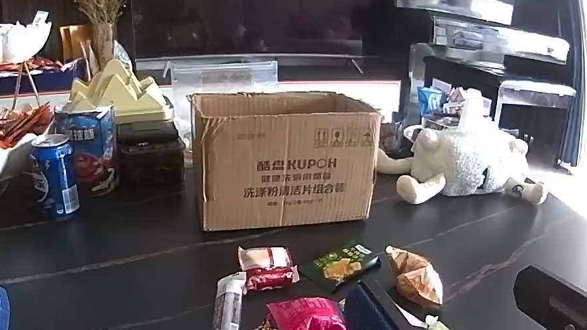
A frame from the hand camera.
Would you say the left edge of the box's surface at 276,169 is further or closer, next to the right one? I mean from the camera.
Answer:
Closer.
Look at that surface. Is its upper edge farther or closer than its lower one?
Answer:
Closer.
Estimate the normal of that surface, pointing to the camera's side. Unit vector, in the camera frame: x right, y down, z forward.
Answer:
[0.28, 0.36, -0.89]
